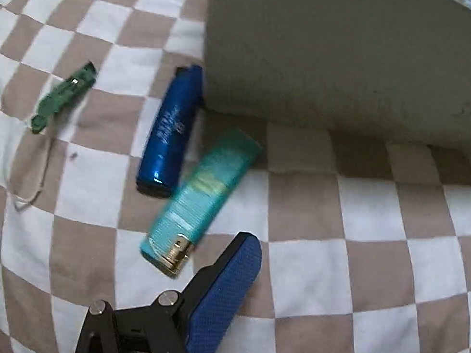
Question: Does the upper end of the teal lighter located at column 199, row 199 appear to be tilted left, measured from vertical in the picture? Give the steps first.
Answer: Ends: upper column 246, row 134; lower column 157, row 267
Result: Nope

